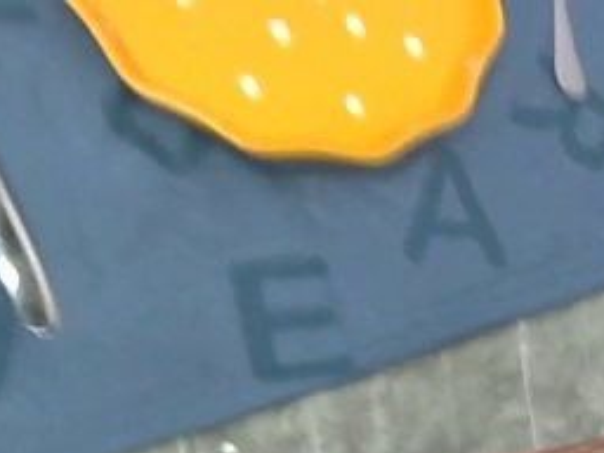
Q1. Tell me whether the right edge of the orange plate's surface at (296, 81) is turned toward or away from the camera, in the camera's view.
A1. Away.

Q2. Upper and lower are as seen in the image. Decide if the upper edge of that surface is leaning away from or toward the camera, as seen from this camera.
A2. Away.

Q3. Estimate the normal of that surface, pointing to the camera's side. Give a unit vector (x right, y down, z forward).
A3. [0.16, -0.45, -0.88]

